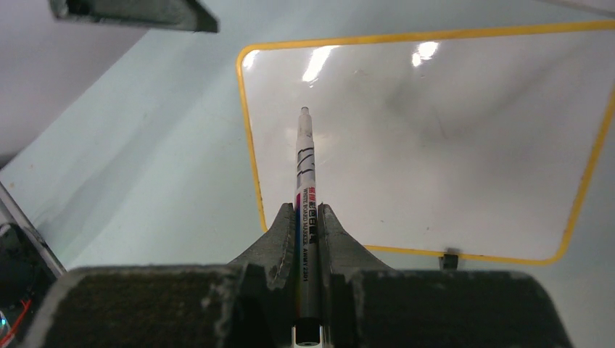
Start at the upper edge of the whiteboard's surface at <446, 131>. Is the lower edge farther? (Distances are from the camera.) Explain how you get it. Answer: Normal (right, down, forward): [-0.45, 0.40, -0.80]
Result: Yes
